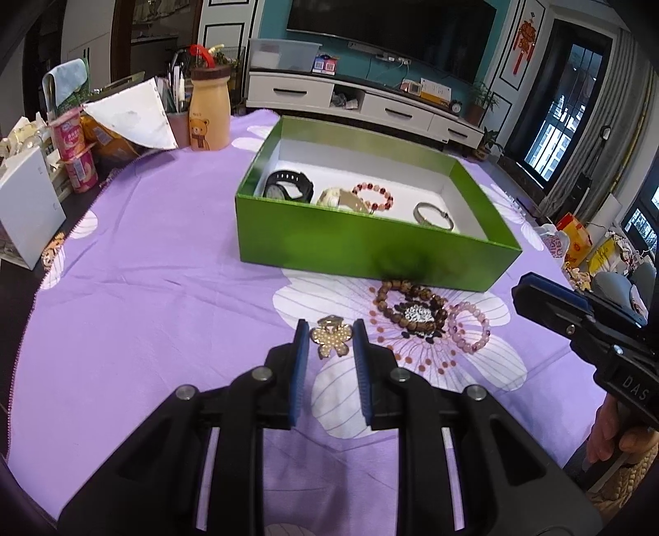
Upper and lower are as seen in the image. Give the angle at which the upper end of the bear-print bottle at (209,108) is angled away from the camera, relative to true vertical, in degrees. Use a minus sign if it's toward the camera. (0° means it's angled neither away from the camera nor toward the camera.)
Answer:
6
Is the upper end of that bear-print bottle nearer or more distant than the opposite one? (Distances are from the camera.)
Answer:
Nearer.
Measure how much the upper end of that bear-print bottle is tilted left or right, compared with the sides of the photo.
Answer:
1 deg right.
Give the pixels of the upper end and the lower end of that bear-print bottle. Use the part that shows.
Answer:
(211,66) and (210,151)
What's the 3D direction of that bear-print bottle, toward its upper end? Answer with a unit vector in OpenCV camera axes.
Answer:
x=0.16, y=-0.70, z=-0.70
